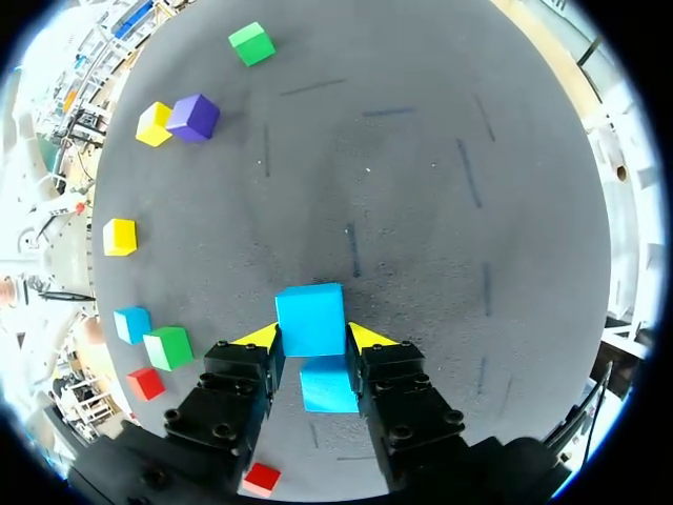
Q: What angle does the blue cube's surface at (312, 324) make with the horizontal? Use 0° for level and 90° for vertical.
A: 8 degrees.
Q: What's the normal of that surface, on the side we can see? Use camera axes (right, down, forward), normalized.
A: [-0.01, 0.04, -1.00]
